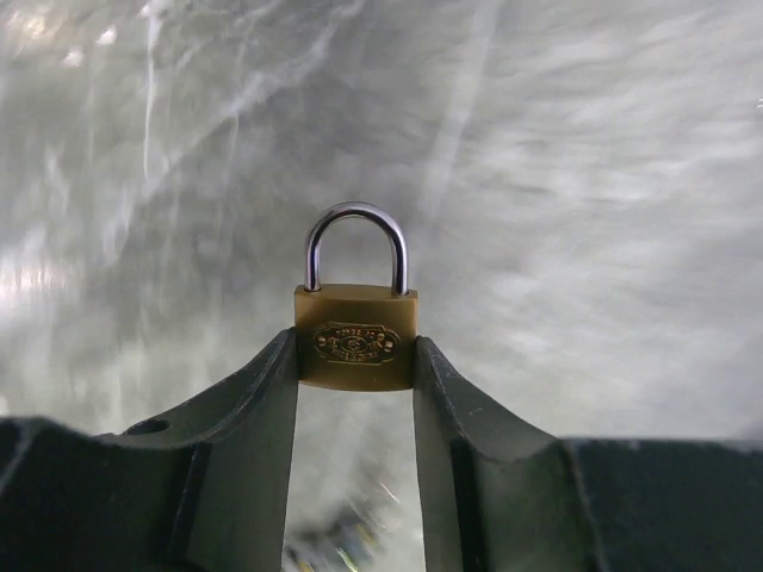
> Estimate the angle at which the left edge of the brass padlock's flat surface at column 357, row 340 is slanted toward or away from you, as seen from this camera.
away by 3 degrees
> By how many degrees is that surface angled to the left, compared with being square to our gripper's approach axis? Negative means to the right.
0
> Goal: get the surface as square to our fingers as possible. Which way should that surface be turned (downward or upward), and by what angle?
turn it down by 31 degrees
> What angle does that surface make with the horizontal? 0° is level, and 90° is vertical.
24 degrees
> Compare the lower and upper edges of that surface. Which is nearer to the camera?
upper
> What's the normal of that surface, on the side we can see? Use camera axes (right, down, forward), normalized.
[0.00, 0.33, -0.94]
